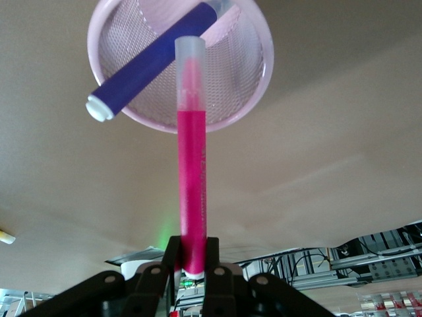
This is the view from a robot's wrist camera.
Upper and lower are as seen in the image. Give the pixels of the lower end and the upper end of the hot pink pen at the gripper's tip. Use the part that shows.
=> (195,279) and (189,36)
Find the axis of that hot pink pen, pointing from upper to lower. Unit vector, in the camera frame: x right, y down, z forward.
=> x=0.01, y=0.97, z=0.22
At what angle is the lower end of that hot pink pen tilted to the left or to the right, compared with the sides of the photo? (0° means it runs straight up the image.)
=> 1 deg right
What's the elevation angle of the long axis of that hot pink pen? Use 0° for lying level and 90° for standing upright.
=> 40 deg
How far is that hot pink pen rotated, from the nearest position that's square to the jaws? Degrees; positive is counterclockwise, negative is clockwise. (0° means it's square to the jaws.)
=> 0
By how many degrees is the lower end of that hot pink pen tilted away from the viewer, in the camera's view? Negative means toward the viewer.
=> 16
